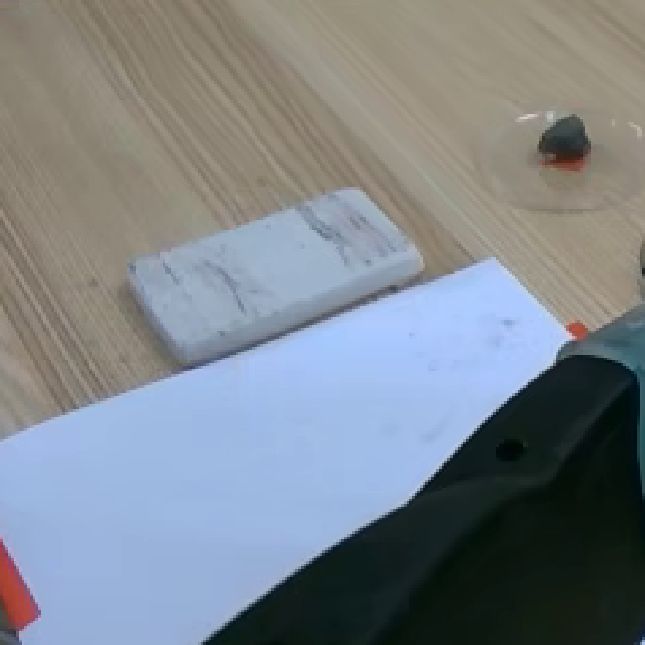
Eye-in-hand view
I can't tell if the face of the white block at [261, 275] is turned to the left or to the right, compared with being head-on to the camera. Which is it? to the left
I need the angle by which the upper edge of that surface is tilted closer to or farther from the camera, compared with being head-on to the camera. farther from the camera by 50°
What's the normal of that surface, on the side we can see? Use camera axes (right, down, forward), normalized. (-0.19, -0.72, -0.67)
